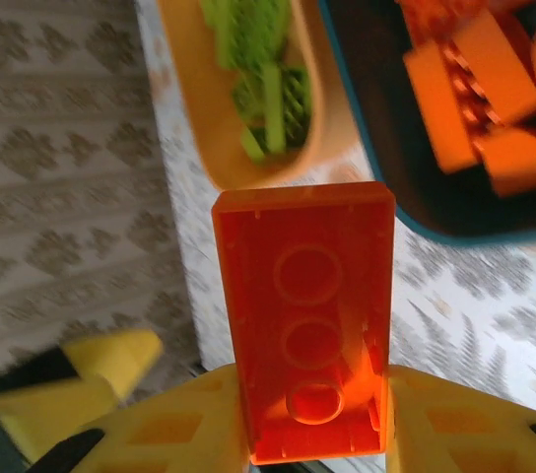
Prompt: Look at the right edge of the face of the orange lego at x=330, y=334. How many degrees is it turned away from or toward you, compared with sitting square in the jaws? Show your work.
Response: Normal (right, down, forward): (-0.05, 0.34, -0.94)
Line between the fingertips: (0.99, -0.02, -0.11)
Result: 2 degrees away.

